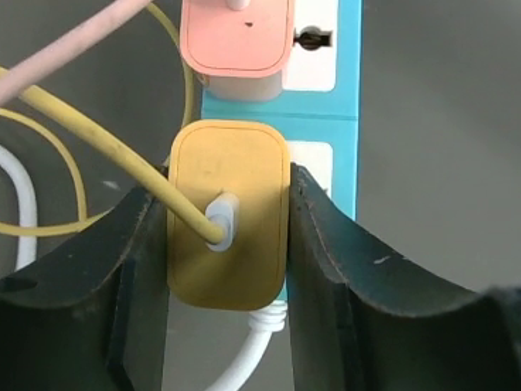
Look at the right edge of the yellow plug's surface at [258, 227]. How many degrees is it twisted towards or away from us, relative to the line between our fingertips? 0°
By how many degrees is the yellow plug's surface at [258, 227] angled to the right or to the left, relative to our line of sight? to the right by 2°
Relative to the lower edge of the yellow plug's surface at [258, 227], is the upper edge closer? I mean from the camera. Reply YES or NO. YES
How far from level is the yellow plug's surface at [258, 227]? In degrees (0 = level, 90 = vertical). 24°
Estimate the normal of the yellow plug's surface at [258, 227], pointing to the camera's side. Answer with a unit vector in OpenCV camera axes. x=0.04, y=0.10, z=-0.99
